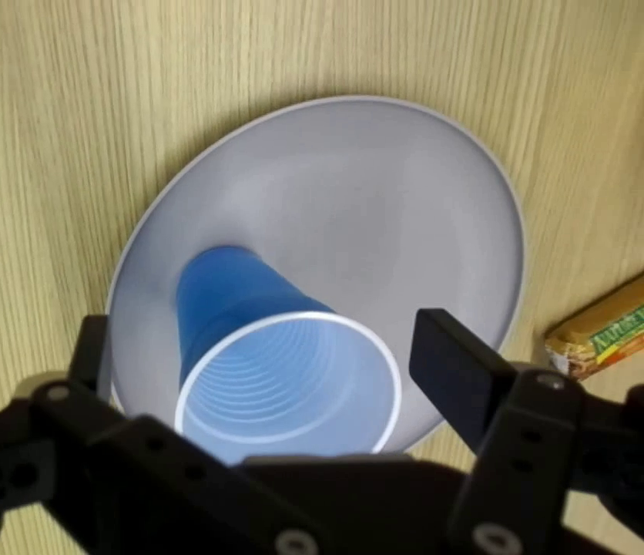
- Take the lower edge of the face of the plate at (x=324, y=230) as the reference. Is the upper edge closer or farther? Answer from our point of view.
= Closer.
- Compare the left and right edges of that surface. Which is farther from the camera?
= Right.
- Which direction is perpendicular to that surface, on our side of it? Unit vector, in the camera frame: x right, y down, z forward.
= (0.43, 0.41, -0.80)
